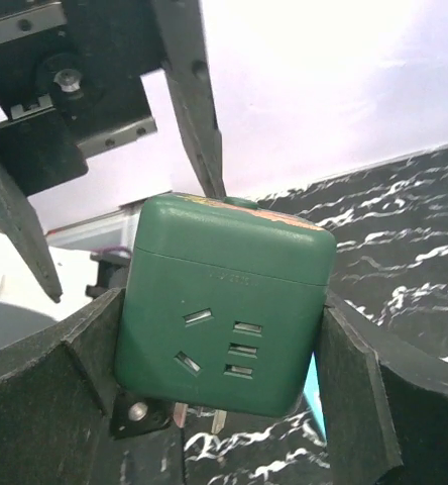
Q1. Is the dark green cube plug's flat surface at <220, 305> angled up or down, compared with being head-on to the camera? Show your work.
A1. Normal (right, down, forward): [-0.04, 0.14, -0.99]
Result: Down.

